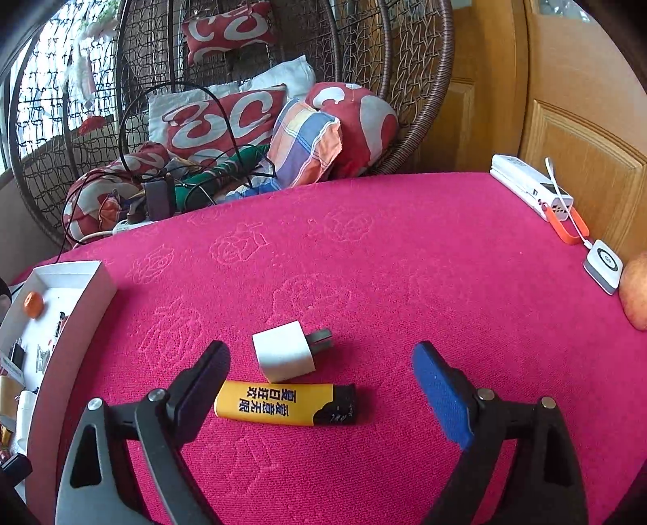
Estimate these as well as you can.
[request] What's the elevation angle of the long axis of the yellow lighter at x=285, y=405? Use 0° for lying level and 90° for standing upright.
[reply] 0°
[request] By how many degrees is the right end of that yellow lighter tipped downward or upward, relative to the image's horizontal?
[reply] down by 3°
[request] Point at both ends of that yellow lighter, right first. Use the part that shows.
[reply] x=356, y=405 and x=214, y=398
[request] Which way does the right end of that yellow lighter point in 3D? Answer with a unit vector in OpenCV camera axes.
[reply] (1.00, -0.05, -0.06)
